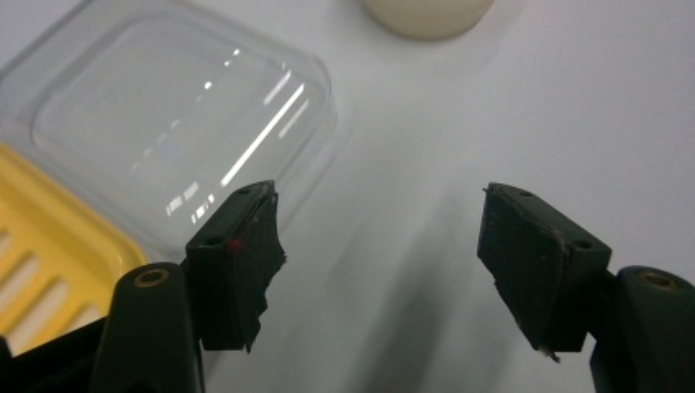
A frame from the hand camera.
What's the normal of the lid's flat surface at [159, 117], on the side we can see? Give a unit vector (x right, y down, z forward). x=-0.08, y=-0.37, z=-0.93
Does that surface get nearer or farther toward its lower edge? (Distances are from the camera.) Nearer
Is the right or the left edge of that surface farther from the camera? Left
